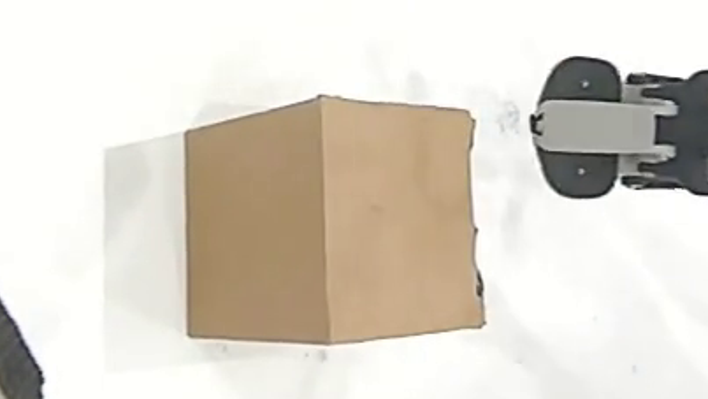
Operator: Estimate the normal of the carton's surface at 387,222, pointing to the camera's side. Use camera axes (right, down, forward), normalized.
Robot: x=0.64, y=-0.05, z=-0.77
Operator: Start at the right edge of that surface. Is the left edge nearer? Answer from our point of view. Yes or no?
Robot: yes
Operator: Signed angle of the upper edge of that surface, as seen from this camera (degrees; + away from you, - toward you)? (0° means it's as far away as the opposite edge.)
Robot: 2
